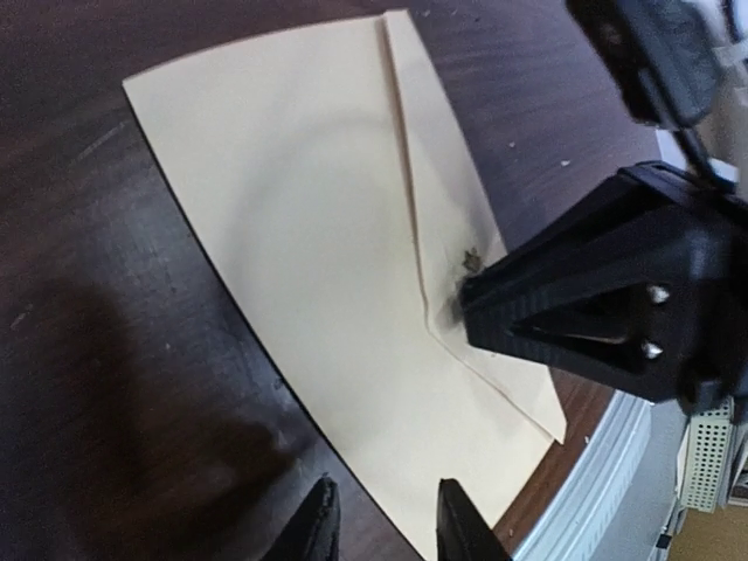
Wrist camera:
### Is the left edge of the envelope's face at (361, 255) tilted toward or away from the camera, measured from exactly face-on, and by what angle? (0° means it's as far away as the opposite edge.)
34° toward.

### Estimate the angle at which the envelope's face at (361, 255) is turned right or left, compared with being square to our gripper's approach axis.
41° right.

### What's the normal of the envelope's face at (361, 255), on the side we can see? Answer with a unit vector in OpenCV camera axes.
x=0.58, y=-0.04, z=-0.81

